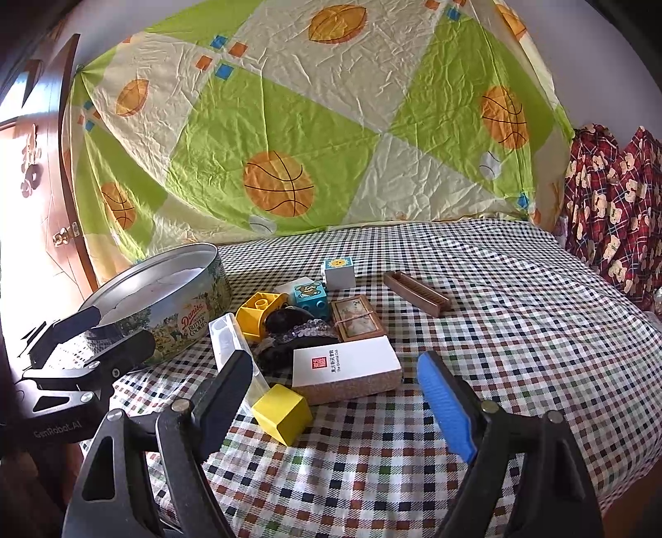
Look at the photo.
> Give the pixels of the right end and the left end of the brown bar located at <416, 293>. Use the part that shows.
<448, 313> and <383, 274>
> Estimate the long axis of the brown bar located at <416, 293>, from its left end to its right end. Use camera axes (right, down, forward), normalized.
x=0.40, y=0.31, z=-0.86
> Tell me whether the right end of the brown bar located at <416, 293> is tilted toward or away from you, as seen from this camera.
toward
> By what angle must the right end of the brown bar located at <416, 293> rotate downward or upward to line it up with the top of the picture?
turn it up by 31°
